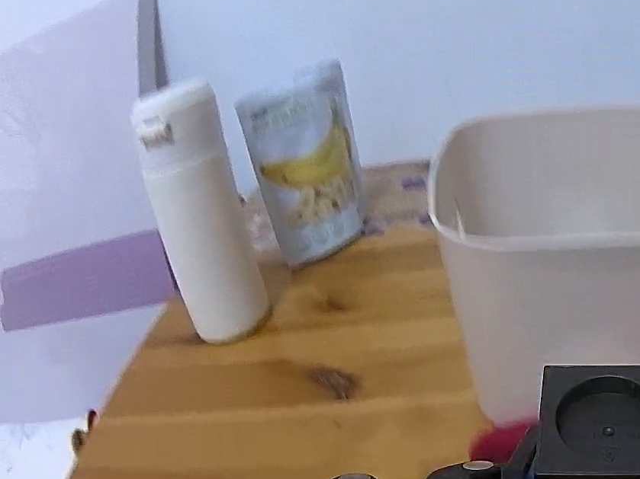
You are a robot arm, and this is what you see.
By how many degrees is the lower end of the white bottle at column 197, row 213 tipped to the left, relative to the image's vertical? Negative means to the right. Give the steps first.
Ends: lower column 240, row 338; upper column 167, row 86
Result: -16

